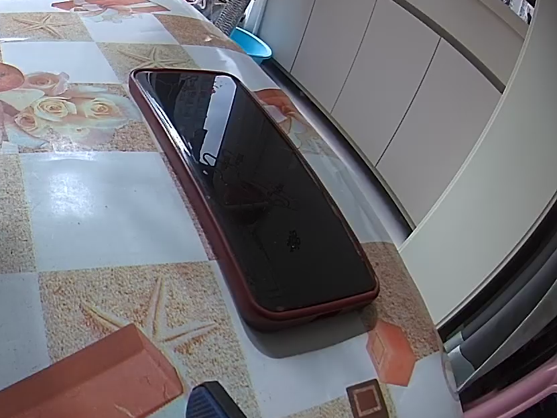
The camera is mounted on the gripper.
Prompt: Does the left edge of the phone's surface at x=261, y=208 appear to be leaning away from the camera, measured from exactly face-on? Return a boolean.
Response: false

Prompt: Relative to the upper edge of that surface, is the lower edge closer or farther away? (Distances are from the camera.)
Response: closer

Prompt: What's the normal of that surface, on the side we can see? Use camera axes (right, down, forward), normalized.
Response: (0.43, -0.68, -0.60)

